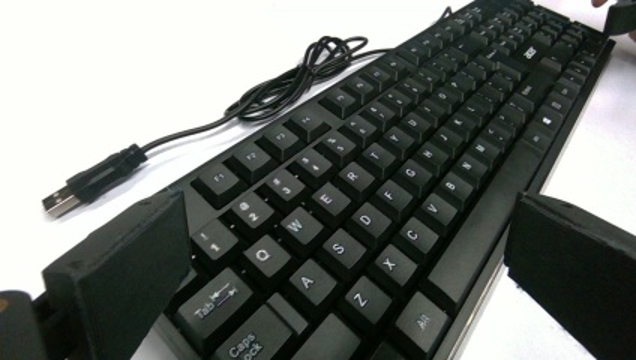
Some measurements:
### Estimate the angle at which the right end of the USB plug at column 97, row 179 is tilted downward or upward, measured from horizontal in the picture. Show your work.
Ends: right column 142, row 150; left column 47, row 212
Result: 33° up.

